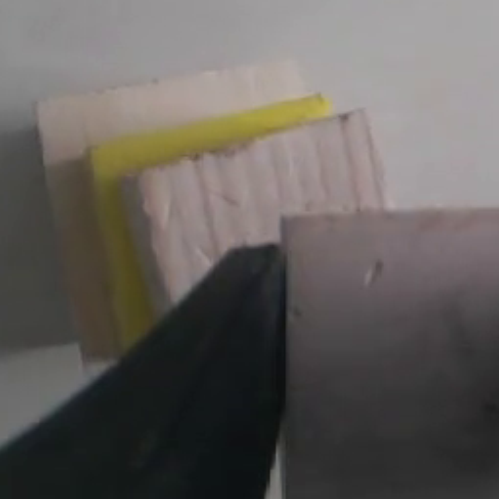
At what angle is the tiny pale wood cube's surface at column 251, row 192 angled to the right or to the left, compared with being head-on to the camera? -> right by 13°
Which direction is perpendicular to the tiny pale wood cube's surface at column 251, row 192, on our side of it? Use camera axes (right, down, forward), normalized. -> [0.22, 0.04, -0.97]
